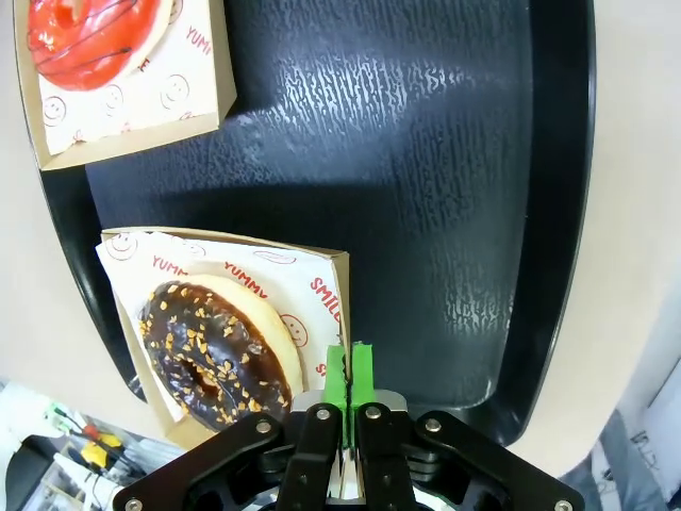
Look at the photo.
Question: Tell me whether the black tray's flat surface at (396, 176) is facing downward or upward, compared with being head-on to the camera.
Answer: down

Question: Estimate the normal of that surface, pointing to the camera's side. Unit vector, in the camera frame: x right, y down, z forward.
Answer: x=-0.19, y=0.47, z=-0.86

